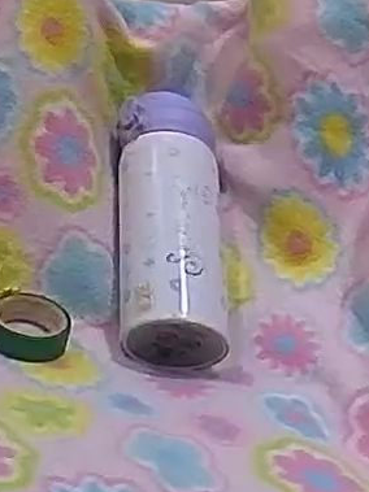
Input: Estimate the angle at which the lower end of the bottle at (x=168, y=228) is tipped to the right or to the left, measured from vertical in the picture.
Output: 3° right.
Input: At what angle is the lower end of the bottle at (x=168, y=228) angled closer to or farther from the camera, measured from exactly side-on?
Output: 37° closer.
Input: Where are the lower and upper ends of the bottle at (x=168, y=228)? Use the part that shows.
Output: (x=174, y=367) and (x=157, y=91)
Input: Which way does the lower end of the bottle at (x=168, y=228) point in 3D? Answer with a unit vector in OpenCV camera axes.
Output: x=0.02, y=0.82, z=-0.58
